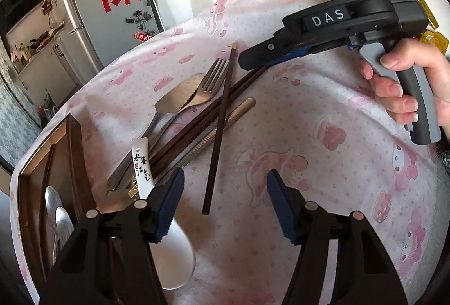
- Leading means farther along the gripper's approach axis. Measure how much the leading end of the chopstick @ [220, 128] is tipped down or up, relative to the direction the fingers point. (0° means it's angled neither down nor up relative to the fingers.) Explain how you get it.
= Ends: upper [234, 43]; lower [205, 214]
Axis, lower to upper (right, down, forward): (0.12, -0.88, 0.46)
Fingers: (-0.02, -0.40, 0.91)
Result: Up by 38°.
